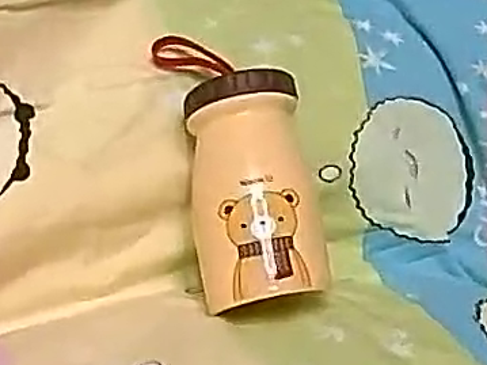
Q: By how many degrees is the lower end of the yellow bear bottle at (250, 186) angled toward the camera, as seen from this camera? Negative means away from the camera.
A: 20
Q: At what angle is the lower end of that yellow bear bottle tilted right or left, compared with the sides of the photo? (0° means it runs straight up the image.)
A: 7 degrees right
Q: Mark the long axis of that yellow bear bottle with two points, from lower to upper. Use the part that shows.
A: (266, 306) and (237, 67)
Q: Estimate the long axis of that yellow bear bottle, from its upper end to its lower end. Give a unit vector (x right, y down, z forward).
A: x=0.15, y=0.93, z=-0.34
